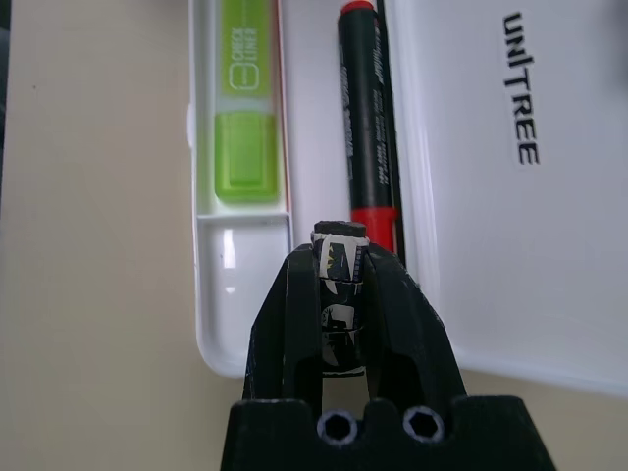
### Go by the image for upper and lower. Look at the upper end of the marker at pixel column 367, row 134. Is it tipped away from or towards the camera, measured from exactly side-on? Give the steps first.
Ends: upper column 357, row 0; lower column 375, row 252
Axis, lower to upper (right, down, forward): [-0.05, -0.99, 0.09]
Result: away

